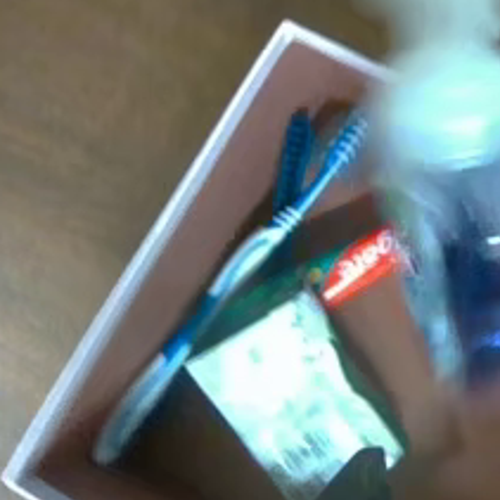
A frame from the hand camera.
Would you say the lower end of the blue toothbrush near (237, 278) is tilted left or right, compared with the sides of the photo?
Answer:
Left
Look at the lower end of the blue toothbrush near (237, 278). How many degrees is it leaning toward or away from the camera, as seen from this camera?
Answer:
1 degree toward
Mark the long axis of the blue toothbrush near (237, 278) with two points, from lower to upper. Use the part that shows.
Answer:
(88, 456) and (368, 122)
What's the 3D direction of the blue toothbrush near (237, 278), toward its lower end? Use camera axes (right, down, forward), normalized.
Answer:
x=-0.63, y=0.78, z=-0.05
